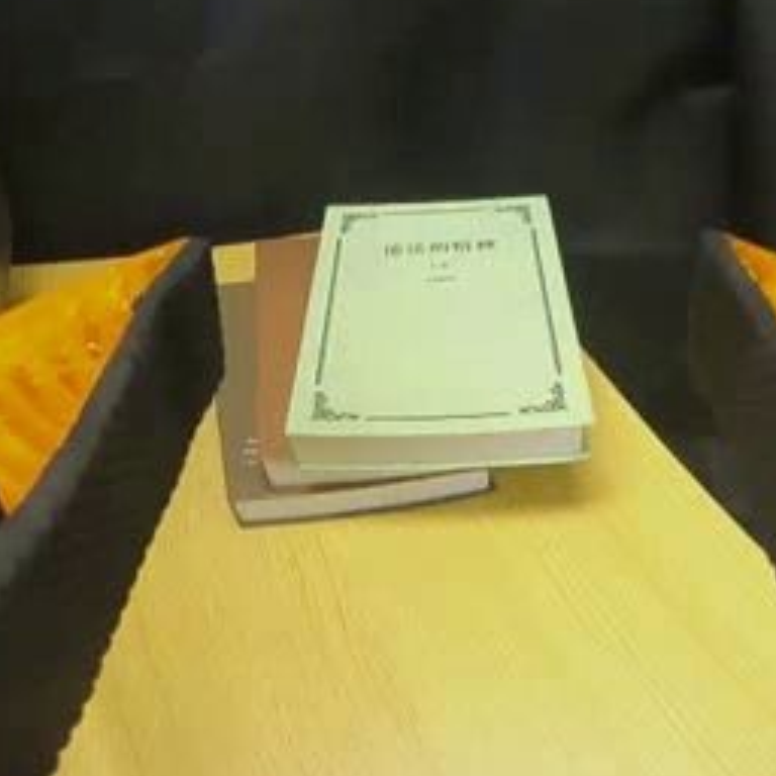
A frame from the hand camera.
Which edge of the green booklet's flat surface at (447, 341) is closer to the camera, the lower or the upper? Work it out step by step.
Normal (right, down, forward): [-0.17, -0.57, -0.80]
Result: Lower
